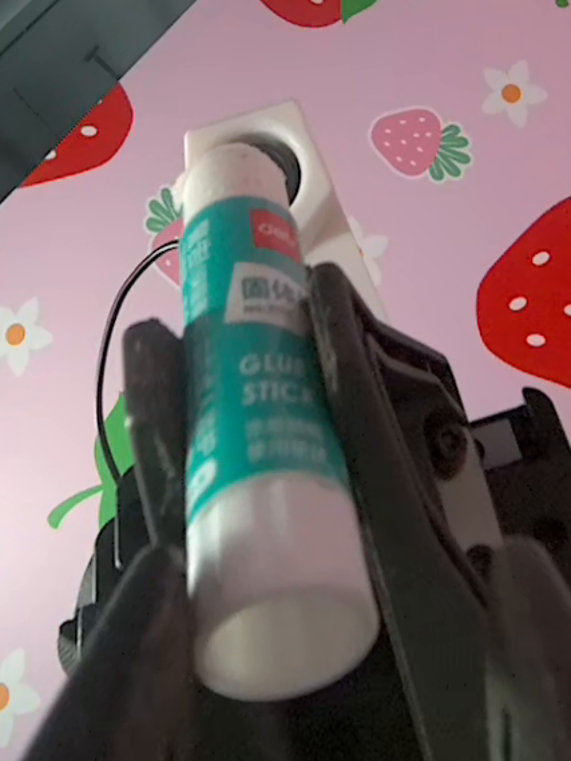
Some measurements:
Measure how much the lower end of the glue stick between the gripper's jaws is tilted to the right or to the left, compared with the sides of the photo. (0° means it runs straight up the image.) Right by 7 degrees
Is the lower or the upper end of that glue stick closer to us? Lower
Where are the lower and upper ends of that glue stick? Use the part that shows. <292, 696> and <226, 143>
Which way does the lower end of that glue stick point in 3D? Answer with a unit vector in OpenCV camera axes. x=0.13, y=0.76, z=-0.64
